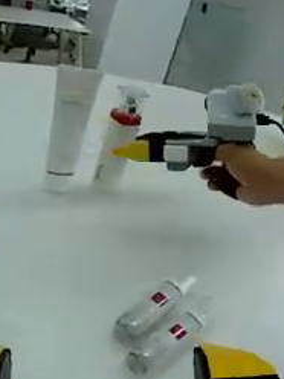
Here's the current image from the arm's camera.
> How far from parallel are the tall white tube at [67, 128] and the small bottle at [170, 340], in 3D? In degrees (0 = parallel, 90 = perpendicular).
86°
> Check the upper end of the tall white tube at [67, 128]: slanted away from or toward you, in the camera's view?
Toward
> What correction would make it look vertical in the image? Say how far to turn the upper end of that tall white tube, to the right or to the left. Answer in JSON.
{"turn": "left", "degrees": 11}
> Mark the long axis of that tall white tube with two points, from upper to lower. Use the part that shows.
[79, 67] and [55, 191]
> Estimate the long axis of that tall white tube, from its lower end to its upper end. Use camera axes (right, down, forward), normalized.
(0.29, -0.82, -0.50)
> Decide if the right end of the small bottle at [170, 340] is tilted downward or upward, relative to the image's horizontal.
Up
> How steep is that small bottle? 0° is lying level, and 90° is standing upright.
4°
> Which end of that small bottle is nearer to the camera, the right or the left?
Left
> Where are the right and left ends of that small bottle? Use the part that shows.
[208, 308] and [130, 369]
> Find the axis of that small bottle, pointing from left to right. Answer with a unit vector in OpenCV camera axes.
(0.69, -0.26, 0.68)
